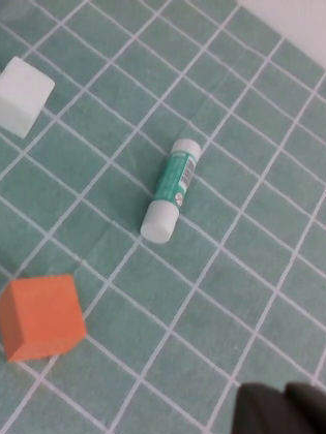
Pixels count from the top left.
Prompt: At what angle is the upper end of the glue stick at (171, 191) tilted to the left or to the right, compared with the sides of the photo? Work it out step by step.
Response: Ends: upper (191, 139); lower (152, 242)
Result: to the right by 21°

